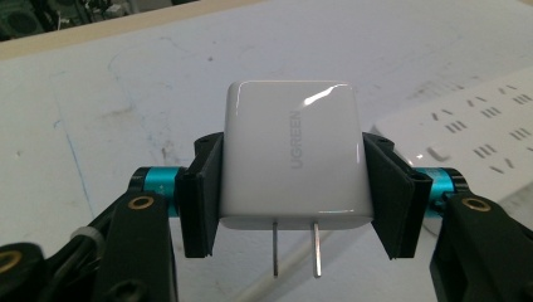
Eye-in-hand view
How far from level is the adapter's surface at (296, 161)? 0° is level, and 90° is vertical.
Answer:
15°.
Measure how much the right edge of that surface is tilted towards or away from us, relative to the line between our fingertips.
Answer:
0°.
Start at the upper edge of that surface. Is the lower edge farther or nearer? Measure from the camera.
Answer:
Nearer.
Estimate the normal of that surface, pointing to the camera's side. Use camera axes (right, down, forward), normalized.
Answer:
(0.00, -0.41, -0.91)
